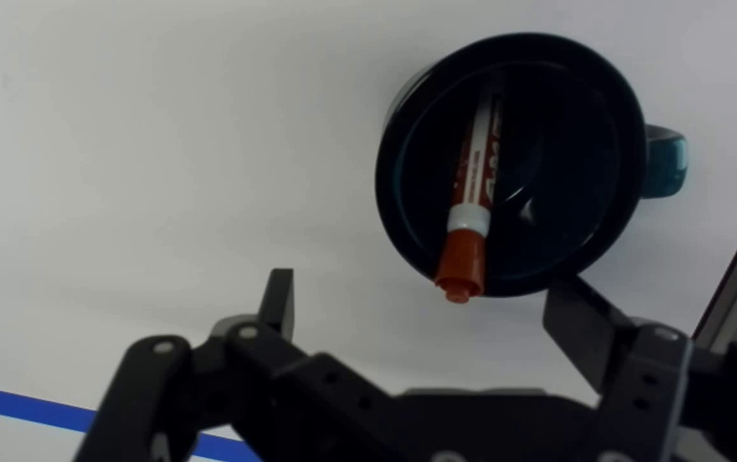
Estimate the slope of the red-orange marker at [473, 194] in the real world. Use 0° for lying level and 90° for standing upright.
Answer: 44°
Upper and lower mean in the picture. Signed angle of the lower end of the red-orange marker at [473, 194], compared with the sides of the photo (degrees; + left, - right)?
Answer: 9
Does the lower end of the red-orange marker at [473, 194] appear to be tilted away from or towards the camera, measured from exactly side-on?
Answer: towards the camera
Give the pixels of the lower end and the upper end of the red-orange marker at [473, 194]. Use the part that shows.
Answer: [455, 302] and [492, 79]
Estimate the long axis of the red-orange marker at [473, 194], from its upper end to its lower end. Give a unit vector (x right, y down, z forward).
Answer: [-0.23, 0.88, -0.42]
